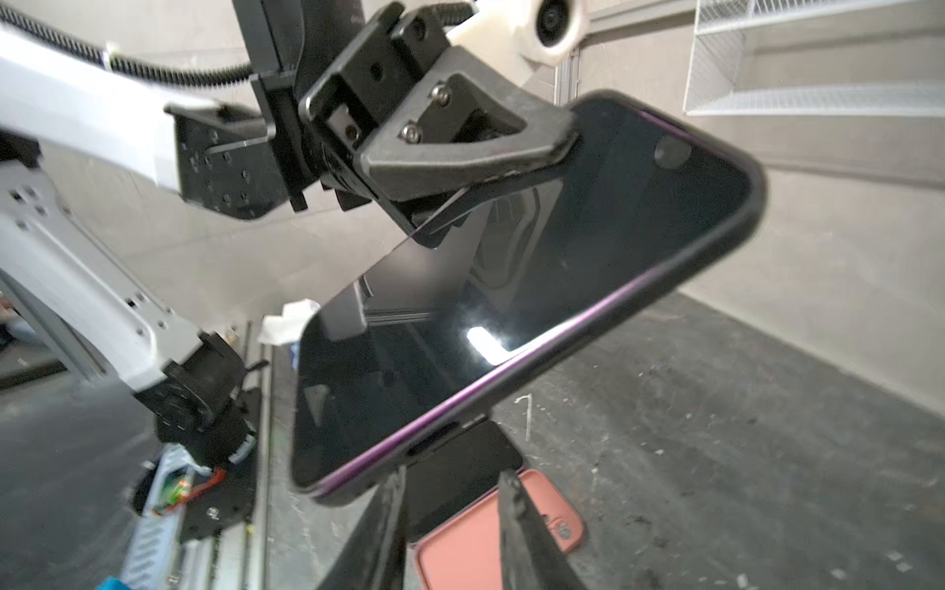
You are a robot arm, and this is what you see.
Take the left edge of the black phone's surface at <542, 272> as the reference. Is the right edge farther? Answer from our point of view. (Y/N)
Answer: N
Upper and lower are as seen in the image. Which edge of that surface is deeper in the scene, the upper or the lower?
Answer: the upper edge
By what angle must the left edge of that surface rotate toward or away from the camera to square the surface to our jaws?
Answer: turn it toward the camera by 34 degrees
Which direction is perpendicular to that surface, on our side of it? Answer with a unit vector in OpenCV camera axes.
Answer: (-0.52, -0.49, -0.70)
